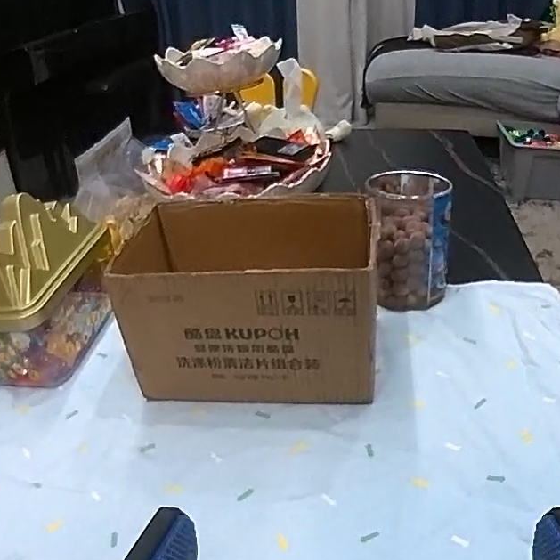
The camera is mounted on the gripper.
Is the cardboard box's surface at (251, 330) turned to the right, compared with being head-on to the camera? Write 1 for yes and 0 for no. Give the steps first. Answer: Normal (right, down, forward): [-0.15, 0.55, -0.82]
Result: 0
